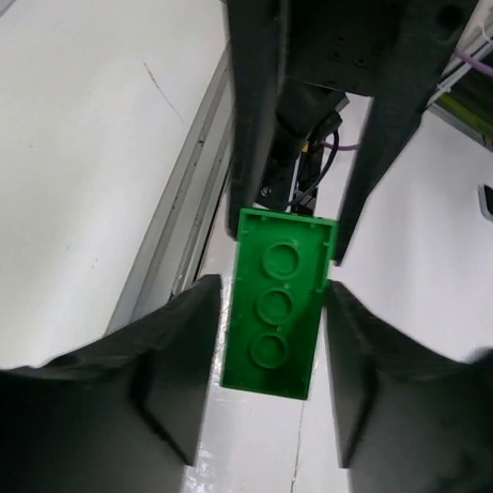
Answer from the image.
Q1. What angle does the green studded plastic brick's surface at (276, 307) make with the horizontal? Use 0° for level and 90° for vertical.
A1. 45 degrees

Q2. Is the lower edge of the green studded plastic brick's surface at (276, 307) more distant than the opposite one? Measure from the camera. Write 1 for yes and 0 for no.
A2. 1

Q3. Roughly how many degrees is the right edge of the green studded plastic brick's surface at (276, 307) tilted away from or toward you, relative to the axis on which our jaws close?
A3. 0 degrees

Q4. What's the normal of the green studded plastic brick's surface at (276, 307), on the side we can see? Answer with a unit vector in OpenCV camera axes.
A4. [-0.11, 0.14, -0.98]

